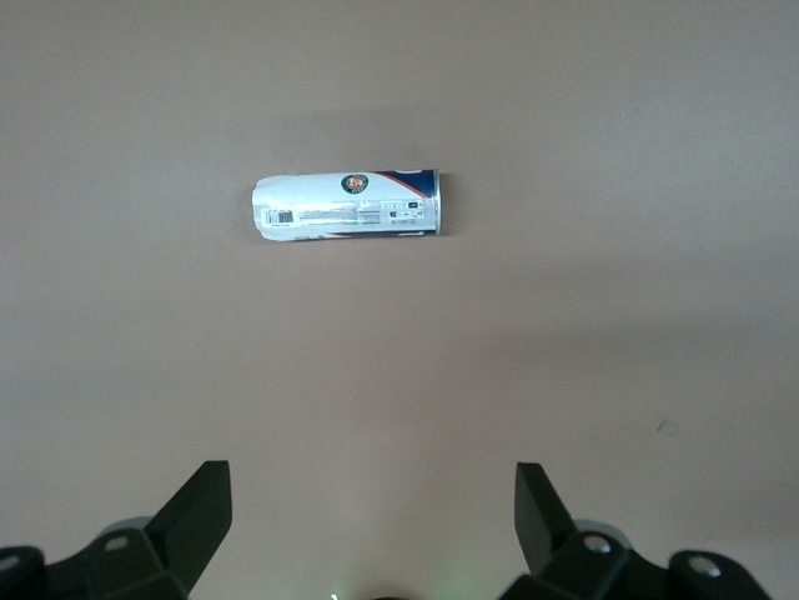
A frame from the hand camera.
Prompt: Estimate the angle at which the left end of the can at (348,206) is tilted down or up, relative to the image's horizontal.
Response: Down by 3°.

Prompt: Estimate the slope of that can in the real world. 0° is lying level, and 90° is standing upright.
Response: 1°.

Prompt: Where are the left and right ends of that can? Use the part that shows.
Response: (254,212) and (440,201)

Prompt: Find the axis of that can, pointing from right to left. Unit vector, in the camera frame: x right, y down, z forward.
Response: x=-1.00, y=0.05, z=0.05

